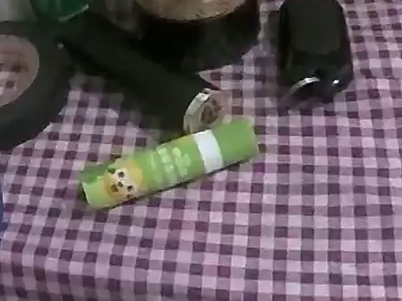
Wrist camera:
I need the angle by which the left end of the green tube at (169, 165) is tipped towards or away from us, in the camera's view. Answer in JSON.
{"direction": "towards", "degrees": 2}

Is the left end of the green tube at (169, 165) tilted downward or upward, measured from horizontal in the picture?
down

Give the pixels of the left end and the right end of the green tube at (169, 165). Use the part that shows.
(83, 195) and (254, 133)

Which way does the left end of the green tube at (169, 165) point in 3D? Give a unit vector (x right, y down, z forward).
(-0.93, 0.34, -0.09)

